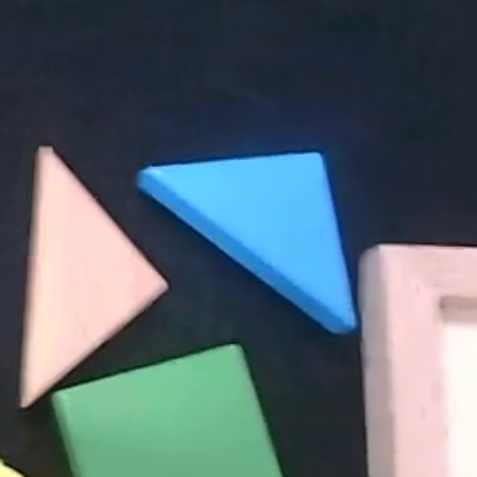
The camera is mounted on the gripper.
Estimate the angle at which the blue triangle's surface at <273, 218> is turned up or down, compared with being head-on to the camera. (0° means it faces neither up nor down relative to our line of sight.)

17° up

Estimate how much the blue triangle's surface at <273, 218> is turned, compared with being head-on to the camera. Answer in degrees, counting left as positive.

-21

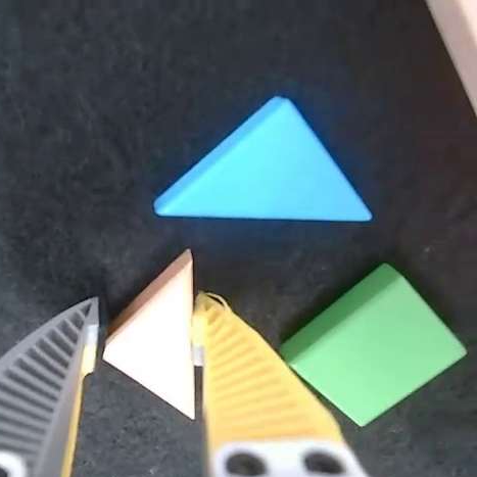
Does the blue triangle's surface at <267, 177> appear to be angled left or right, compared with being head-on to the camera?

right

